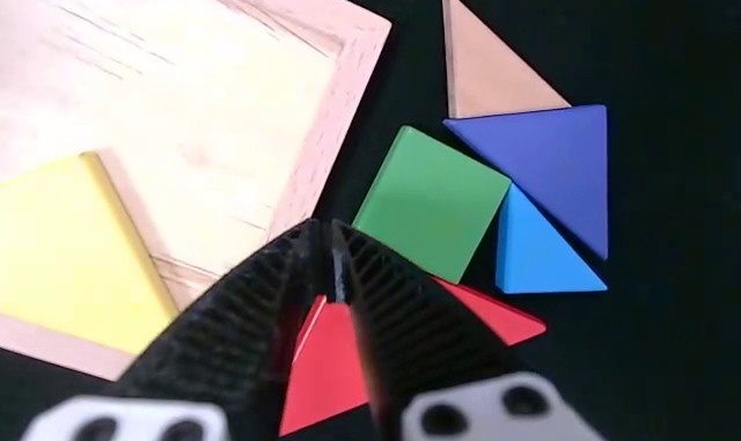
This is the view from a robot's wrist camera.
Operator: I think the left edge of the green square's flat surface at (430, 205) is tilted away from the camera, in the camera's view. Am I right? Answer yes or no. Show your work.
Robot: Normal (right, down, forward): (0.14, 0.21, -0.97)
Result: No.
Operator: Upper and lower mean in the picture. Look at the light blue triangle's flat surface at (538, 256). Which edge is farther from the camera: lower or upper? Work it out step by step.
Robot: Normal (right, down, forward): (0.11, 0.22, -0.97)
Result: Lower.
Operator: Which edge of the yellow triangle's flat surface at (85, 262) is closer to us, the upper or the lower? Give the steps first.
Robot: Normal (right, down, forward): (0.13, 0.21, -0.97)
Result: Upper.
